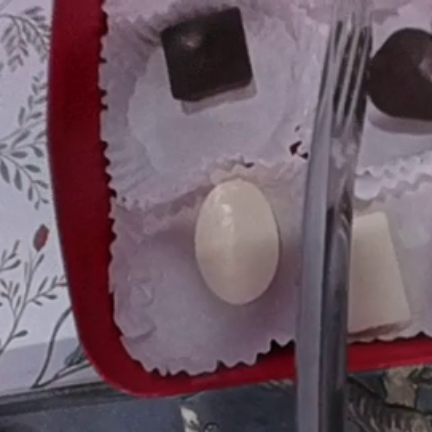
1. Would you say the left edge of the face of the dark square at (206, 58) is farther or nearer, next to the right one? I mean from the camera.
farther
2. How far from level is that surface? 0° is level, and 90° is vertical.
7 deg
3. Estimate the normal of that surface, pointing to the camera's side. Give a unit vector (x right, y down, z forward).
x=-0.13, y=-0.04, z=-0.99
